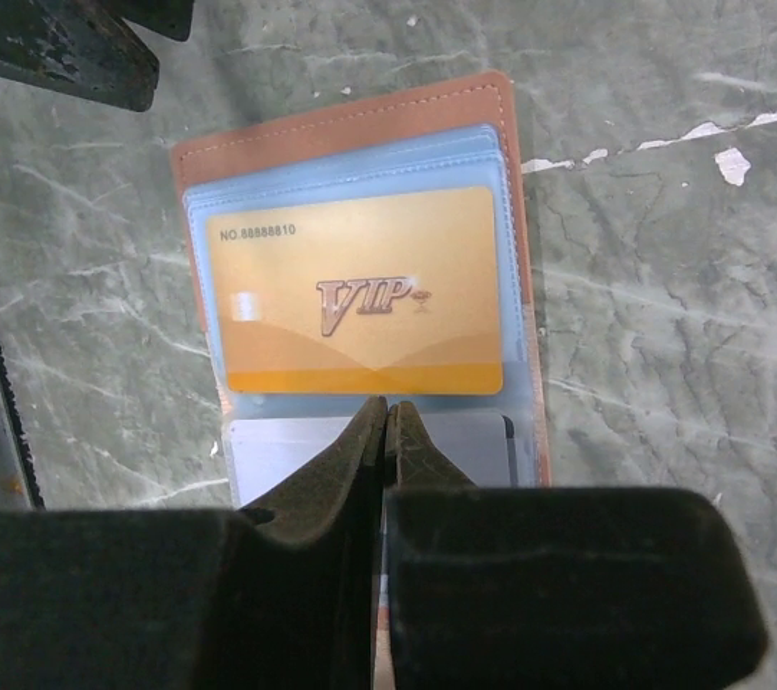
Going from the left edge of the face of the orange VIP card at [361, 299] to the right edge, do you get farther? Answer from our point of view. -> no
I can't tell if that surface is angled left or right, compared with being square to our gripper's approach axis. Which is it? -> left
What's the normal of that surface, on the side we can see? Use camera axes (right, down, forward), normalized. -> x=-0.33, y=0.20, z=-0.92
